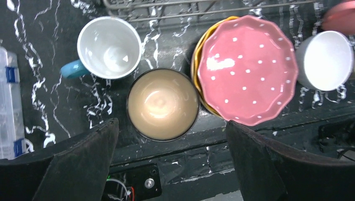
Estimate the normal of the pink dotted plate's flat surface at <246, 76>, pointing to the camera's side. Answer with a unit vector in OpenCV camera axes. [0.18, 0.03, -0.98]
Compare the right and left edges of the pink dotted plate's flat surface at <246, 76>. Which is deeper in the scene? right
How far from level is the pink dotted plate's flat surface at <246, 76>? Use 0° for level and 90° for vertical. 4°
